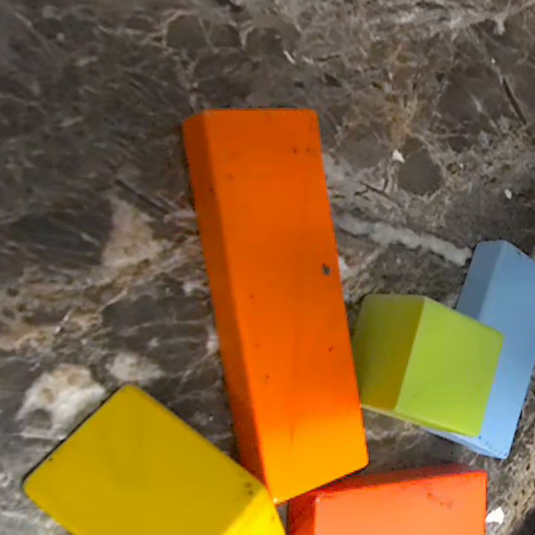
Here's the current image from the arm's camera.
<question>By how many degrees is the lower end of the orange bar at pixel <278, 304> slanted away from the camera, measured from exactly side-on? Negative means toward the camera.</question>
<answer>5</answer>
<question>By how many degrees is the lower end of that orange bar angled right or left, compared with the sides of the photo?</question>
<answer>Right by 11 deg.</answer>
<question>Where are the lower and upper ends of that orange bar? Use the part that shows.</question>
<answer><313, 492> and <242, 108></answer>
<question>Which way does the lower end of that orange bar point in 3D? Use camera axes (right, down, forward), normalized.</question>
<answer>[0.17, 0.98, 0.03]</answer>
